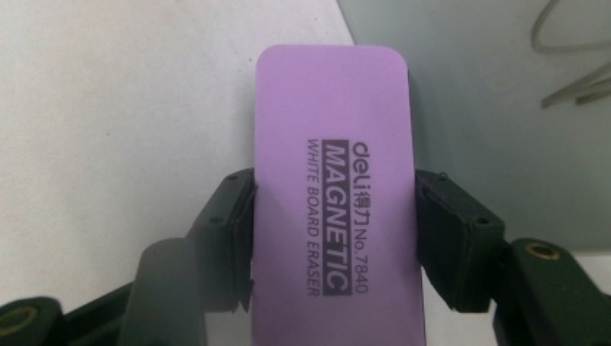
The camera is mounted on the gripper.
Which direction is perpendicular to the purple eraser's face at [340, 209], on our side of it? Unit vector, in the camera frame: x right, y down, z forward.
(0.03, -0.15, -0.99)
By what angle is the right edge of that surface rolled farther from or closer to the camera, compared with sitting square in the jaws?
1° farther
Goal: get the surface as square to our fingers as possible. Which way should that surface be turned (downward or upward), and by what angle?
Turn it 27° down
